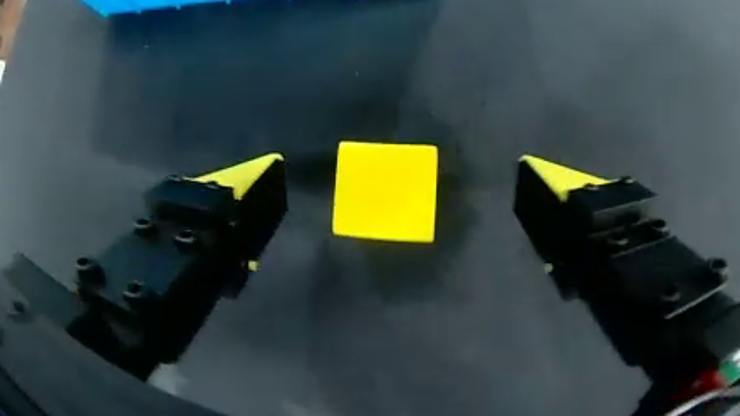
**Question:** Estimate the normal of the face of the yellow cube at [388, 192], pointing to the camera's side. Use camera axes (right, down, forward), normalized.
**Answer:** (-0.15, 0.02, -0.99)

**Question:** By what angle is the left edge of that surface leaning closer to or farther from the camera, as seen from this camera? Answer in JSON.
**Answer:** {"direction": "farther", "degrees": 6}

